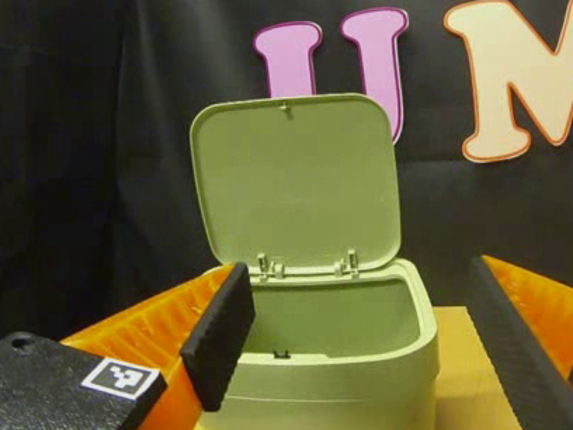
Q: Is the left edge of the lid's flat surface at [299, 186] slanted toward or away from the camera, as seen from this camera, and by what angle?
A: away from the camera by 5°
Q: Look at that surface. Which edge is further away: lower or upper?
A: the lower edge
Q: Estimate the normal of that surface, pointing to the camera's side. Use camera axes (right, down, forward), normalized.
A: [-0.10, 0.39, -0.91]
